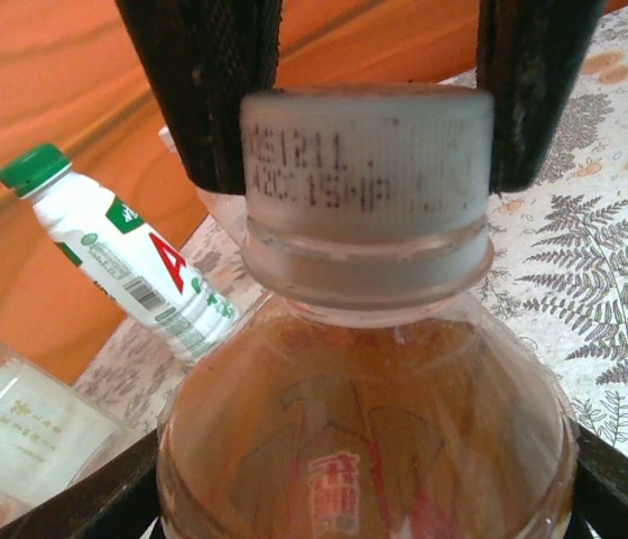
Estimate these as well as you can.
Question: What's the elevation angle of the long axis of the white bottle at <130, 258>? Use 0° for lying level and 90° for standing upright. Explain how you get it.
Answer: Ends: left <19, 157>; right <221, 341>
Axis, right to left (right, down, forward): (-0.58, -0.69, -0.42)
Up: (-0.53, -0.69, -0.49)
Result: 86°

